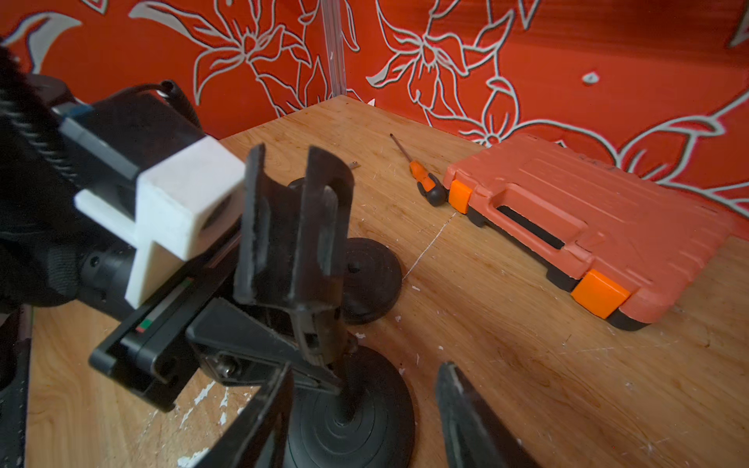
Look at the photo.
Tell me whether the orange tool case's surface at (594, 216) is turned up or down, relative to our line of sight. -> up
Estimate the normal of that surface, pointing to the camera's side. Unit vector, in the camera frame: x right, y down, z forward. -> [-0.04, -0.72, -0.70]
